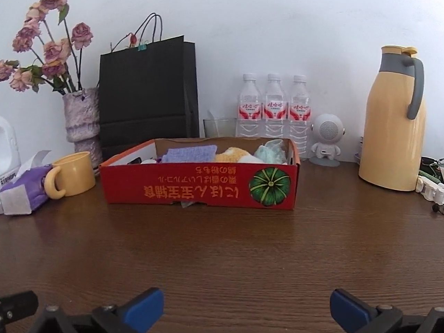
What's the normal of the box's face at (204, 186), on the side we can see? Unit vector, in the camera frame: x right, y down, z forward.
(-0.20, 0.32, -0.93)
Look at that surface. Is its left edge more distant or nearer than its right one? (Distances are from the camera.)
More distant
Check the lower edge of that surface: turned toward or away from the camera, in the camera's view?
Away
